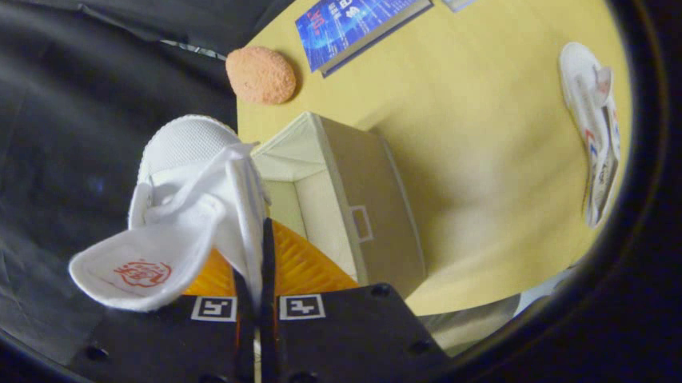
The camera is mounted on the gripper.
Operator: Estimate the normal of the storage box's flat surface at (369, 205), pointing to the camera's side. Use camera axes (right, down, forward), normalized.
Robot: (0.78, -0.32, -0.54)
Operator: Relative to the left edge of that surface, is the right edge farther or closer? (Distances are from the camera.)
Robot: Farther
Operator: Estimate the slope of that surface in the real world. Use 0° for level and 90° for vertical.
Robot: 89°
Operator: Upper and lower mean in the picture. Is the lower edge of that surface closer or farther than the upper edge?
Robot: Closer
